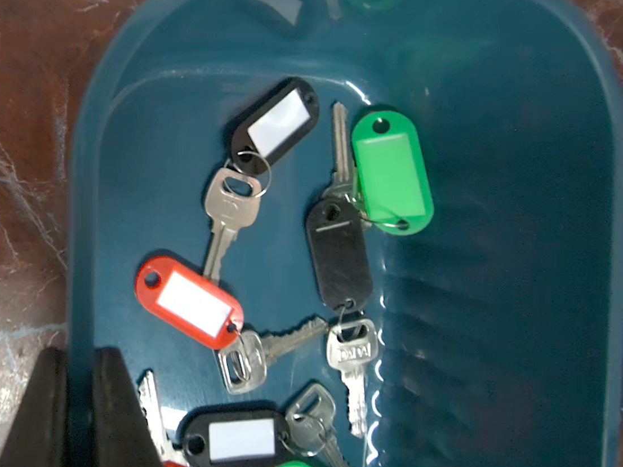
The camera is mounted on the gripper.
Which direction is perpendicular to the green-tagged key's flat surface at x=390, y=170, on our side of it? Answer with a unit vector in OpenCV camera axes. [0.22, 0.14, -0.97]
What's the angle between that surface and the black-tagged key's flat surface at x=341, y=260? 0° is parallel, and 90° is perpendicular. 20°
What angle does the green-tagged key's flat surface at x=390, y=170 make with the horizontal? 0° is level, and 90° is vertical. 30°
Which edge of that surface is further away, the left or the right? Right
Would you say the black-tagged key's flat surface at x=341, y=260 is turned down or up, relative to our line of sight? Down
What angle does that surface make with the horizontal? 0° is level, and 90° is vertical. 11°
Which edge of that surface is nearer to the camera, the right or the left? Left
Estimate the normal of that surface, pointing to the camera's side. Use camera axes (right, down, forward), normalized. [0.52, 0.26, -0.82]
